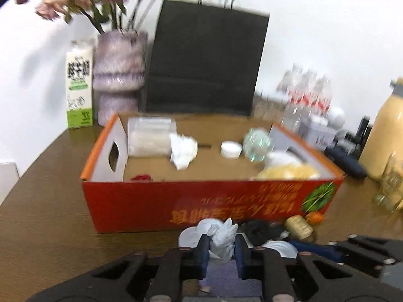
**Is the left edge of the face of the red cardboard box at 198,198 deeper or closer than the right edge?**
Closer

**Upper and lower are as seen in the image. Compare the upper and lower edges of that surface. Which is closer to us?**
The upper edge

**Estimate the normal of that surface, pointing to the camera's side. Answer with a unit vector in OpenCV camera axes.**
(0.20, 0.48, -0.85)

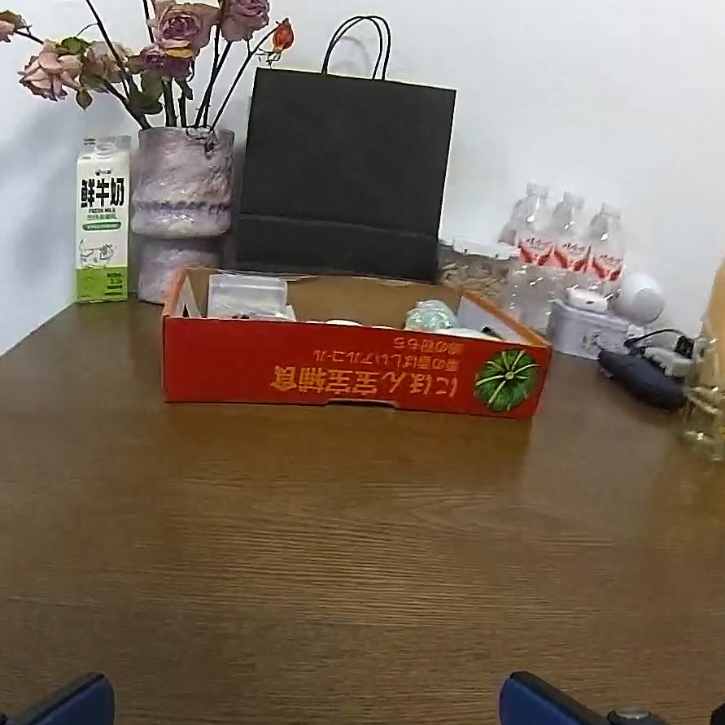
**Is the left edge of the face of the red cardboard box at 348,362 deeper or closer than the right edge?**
Closer

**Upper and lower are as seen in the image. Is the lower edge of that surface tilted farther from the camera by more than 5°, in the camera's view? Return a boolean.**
True

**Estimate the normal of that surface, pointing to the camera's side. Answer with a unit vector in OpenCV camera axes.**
(0.18, 0.36, -0.91)

